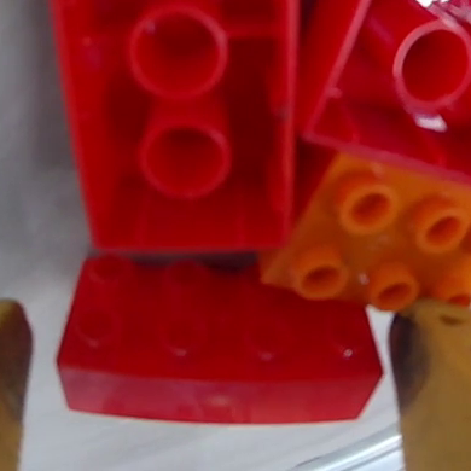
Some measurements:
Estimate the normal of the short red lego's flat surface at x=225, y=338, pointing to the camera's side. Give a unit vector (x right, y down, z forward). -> (0.07, -0.58, -0.81)
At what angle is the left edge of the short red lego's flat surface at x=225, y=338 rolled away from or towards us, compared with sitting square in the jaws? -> 1 deg towards.
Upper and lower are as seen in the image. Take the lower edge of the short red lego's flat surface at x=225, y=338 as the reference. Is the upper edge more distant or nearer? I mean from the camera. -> More distant.
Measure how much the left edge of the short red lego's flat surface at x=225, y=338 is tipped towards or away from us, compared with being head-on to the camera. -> 4 deg towards.
